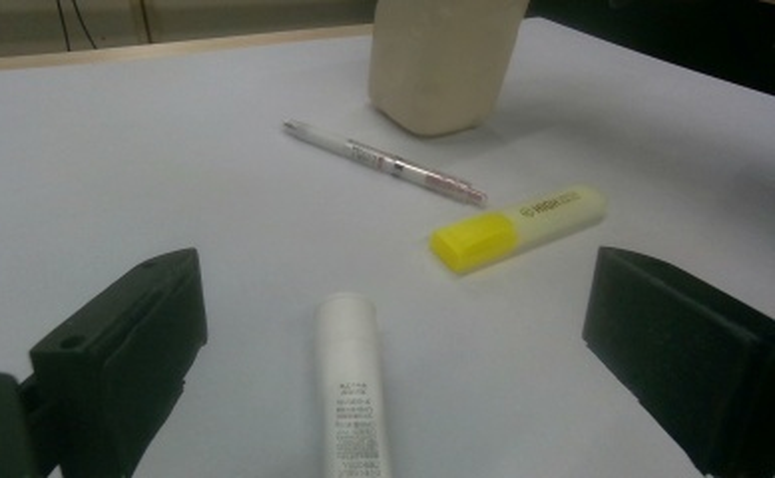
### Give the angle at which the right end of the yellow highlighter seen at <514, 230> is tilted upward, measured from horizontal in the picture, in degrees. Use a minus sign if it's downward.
19

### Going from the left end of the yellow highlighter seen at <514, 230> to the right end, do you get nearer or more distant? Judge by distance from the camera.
More distant.

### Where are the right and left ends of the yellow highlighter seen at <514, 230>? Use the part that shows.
<605, 199> and <434, 257>

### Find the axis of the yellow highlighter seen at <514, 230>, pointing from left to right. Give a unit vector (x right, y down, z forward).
x=0.84, y=-0.26, z=0.48

